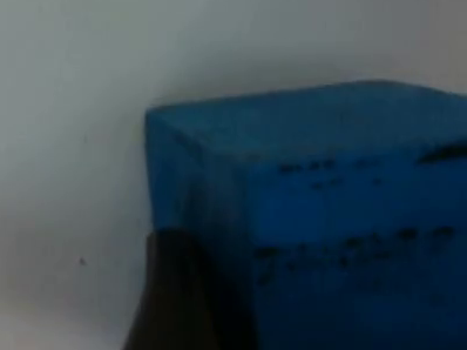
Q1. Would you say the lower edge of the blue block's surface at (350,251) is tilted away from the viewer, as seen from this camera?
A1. Yes

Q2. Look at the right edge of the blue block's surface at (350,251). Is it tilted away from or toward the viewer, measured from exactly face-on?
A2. Away

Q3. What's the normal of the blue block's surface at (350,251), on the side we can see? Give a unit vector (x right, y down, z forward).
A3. [0.30, 0.21, -0.93]

